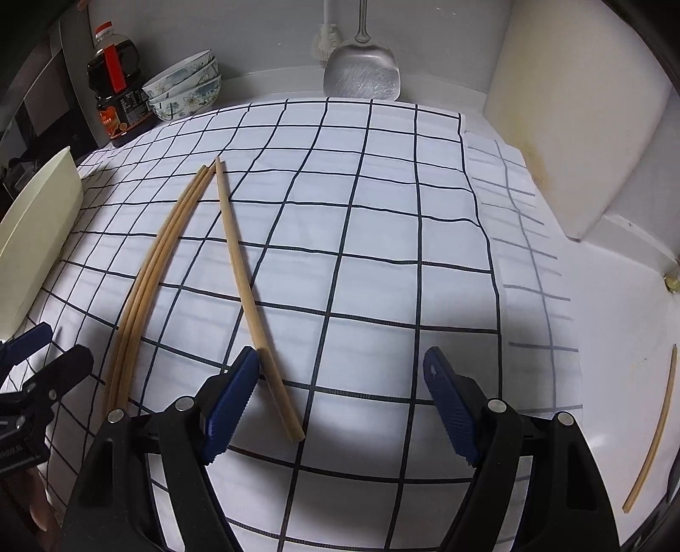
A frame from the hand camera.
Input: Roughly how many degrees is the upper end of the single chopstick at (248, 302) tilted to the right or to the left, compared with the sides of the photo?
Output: 16 deg left.
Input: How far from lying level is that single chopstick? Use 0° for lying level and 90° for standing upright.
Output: 0 deg.
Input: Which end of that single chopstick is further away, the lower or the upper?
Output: Upper.
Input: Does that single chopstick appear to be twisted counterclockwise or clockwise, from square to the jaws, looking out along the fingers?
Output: CCW.
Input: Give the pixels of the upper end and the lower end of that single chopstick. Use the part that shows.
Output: (217, 157) and (299, 441)
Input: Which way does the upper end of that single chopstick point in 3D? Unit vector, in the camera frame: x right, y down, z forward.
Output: [-0.41, -0.76, 0.50]
